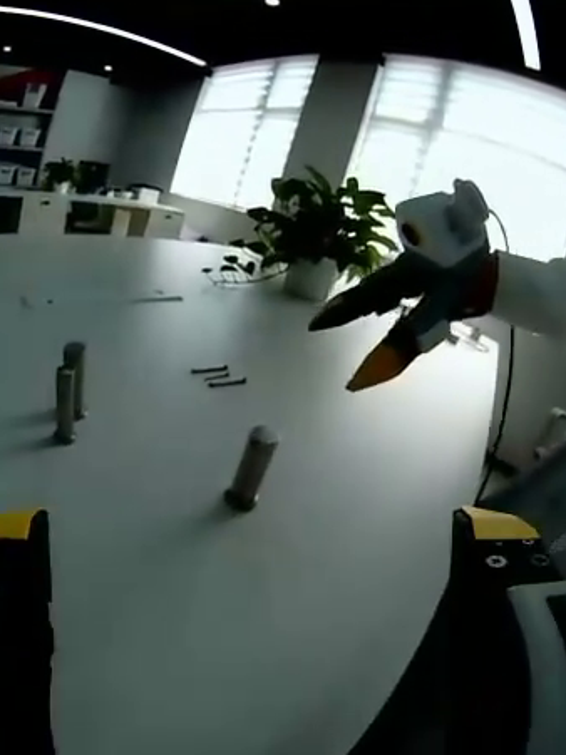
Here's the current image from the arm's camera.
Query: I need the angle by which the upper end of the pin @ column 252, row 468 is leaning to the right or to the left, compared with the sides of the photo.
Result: 21 deg right
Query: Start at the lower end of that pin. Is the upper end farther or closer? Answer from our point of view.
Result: closer
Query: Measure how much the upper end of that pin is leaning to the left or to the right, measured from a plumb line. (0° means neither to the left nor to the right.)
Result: 1 deg left
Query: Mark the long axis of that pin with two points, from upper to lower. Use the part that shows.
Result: column 268, row 427 and column 236, row 509
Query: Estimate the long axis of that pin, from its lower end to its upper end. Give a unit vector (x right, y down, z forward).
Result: (0.30, -0.86, -0.42)
